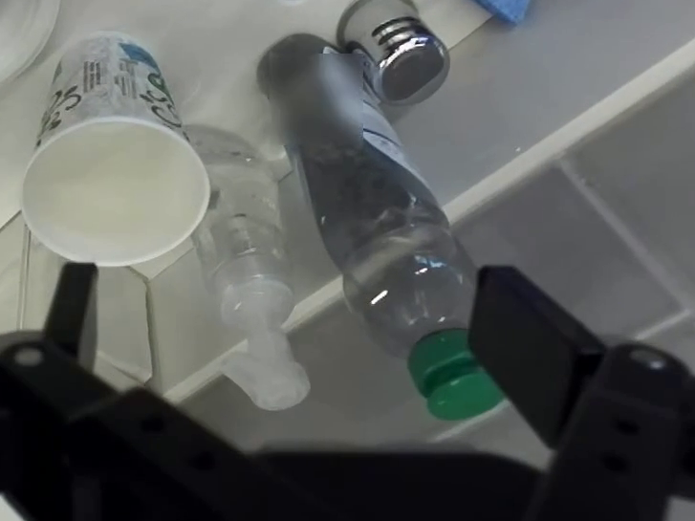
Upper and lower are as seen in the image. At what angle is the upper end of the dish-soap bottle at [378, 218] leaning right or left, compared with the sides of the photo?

left by 24°

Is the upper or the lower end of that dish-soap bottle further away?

upper

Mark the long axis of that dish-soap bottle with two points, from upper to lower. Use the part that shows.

[295, 33] and [466, 418]

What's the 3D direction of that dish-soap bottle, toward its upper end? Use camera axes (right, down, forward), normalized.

[-0.31, -0.83, 0.47]

